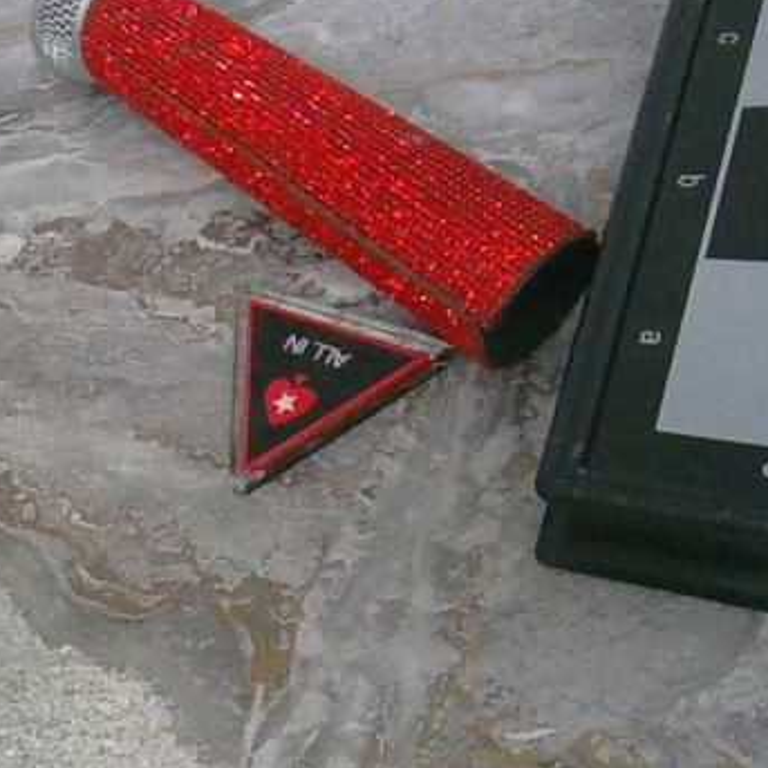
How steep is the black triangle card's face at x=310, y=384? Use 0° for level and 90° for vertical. 1°
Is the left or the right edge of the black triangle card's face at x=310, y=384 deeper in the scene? Left
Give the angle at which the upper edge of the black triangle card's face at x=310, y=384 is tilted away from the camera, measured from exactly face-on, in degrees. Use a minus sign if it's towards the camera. 31
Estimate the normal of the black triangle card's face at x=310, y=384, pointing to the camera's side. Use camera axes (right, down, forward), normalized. (-0.16, -0.50, -0.85)
